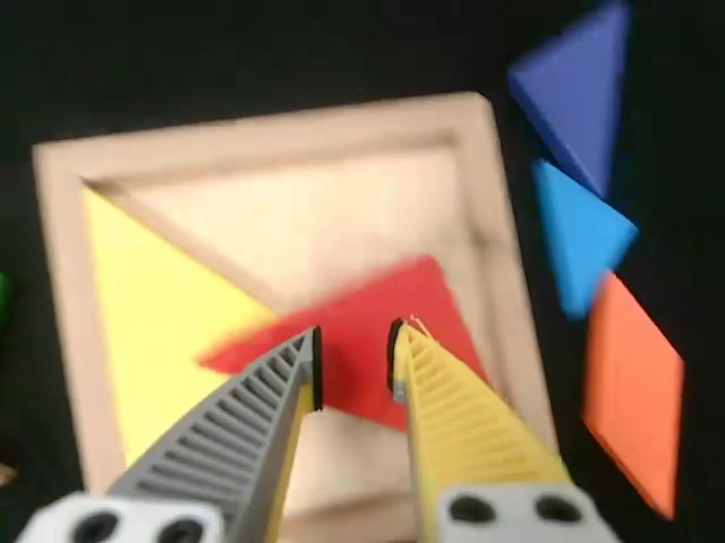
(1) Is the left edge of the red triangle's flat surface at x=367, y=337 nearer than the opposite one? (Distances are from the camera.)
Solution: yep
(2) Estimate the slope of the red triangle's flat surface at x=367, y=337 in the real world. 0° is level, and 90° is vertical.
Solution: 2°
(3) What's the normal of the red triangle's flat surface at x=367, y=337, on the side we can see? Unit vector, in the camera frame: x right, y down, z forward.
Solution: x=0.21, y=-0.05, z=-0.98
